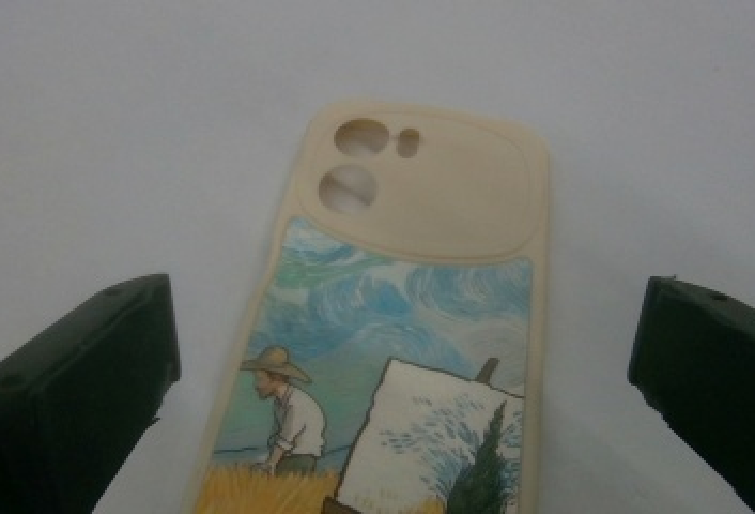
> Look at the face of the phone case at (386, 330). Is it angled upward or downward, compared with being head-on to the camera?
up
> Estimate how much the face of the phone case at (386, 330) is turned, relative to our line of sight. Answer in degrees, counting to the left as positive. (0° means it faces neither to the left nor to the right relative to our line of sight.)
-3
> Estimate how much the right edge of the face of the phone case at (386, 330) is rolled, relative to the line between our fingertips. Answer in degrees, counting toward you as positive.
1
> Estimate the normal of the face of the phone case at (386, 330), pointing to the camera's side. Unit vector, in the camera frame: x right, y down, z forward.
x=0.03, y=-0.48, z=-0.88
